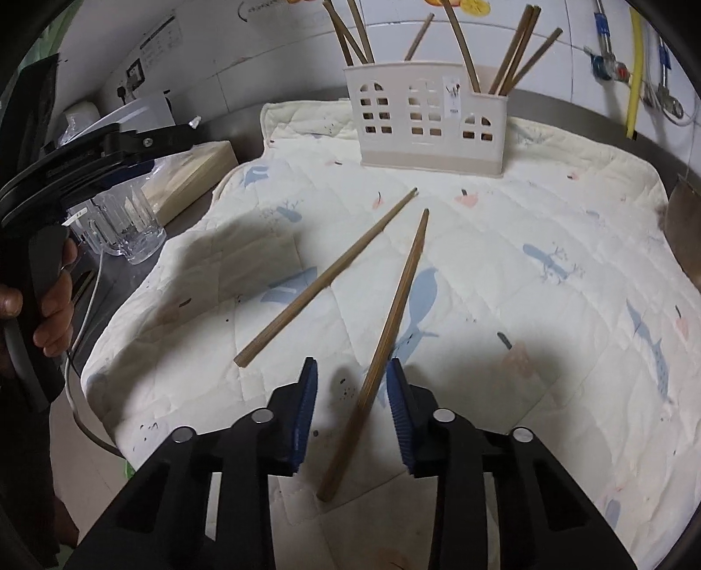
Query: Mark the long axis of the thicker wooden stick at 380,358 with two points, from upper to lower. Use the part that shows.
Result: 427,209 and 323,501
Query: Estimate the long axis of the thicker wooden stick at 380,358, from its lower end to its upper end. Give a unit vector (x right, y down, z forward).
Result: (0.36, -0.71, 0.61)
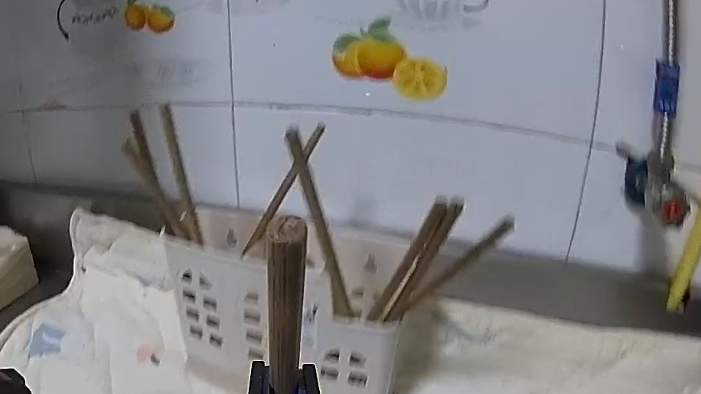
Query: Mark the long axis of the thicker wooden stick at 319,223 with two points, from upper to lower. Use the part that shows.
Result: 289,128 and 347,318
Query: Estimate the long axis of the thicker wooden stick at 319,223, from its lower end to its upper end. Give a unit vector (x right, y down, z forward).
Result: (-0.22, -0.86, -0.46)
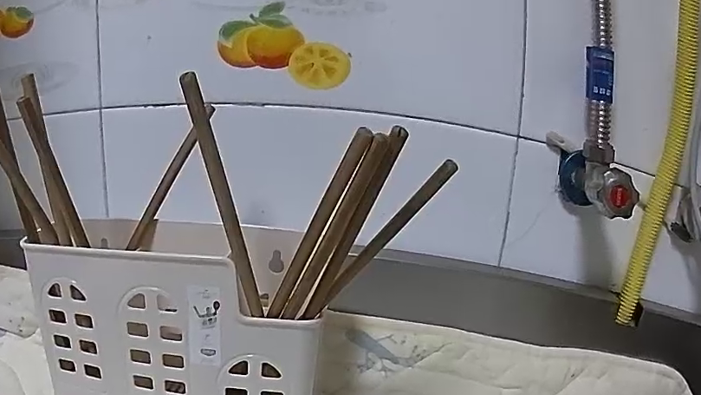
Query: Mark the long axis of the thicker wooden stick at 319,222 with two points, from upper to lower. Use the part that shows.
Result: 367,128 and 271,317
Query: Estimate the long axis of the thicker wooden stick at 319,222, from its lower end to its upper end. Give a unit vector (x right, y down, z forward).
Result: (0.40, -0.72, -0.57)
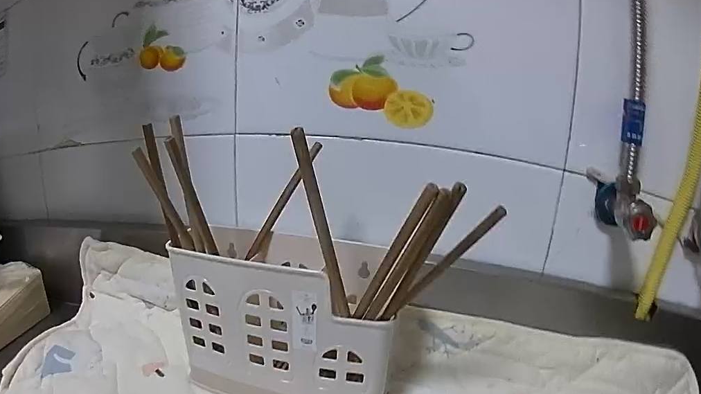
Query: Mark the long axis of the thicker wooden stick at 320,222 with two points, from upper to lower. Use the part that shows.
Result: 295,127 and 344,317
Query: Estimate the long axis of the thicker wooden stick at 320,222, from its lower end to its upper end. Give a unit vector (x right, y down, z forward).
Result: (-0.19, -0.91, -0.37)
